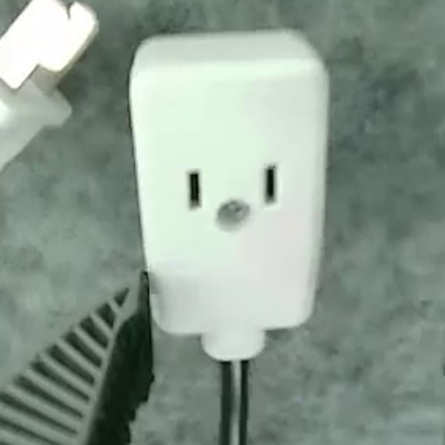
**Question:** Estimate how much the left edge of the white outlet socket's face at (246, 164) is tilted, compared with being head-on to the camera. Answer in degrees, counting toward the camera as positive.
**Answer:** 3

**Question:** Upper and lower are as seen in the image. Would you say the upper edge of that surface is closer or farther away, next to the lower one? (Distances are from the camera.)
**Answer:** Closer

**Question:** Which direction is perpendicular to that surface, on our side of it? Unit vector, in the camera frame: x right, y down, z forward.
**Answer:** (0.02, 0.46, -0.89)

